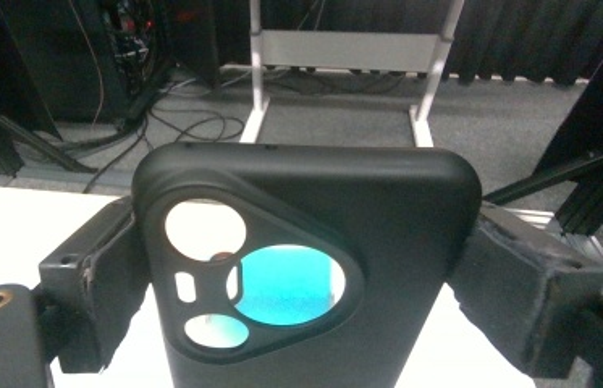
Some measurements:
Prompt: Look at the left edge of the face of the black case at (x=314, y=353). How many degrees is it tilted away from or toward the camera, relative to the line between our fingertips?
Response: 0°.

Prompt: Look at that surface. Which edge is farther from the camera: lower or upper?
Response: The lower edge.

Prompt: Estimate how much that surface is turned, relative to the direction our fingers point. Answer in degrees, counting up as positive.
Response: -8

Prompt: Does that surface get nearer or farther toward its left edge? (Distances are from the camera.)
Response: Nearer.

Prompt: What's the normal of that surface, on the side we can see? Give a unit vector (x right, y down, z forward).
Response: x=0.10, y=0.43, z=-0.90

